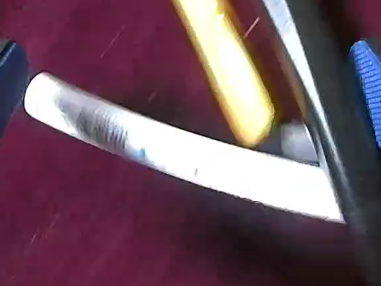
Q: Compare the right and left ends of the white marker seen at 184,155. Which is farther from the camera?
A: Left.
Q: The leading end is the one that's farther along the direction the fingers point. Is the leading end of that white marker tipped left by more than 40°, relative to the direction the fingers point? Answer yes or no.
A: Yes.
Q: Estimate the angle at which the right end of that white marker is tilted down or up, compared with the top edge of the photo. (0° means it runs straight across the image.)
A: 19° down.
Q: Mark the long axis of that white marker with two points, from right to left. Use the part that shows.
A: 349,197 and 27,88
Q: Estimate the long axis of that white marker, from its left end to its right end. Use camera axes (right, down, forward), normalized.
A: (0.89, 0.31, -0.33)
